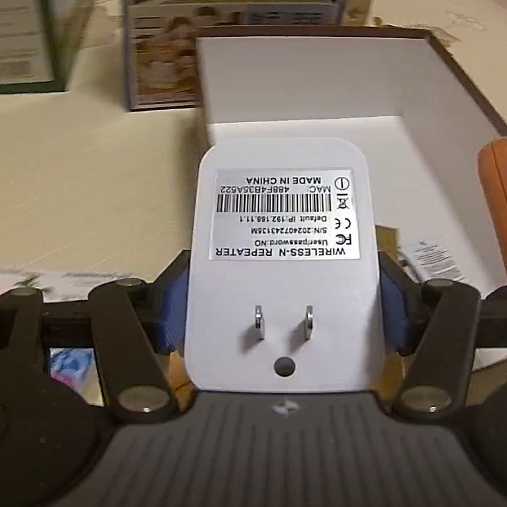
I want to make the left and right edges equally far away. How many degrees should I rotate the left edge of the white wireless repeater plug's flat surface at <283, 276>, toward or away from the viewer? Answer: Turn it toward the viewer by 1°
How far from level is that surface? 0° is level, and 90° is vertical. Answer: 18°
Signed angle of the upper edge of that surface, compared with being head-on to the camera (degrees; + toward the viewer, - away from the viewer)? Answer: -16
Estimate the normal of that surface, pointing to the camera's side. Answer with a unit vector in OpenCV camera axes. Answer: [-0.08, -0.32, -0.95]
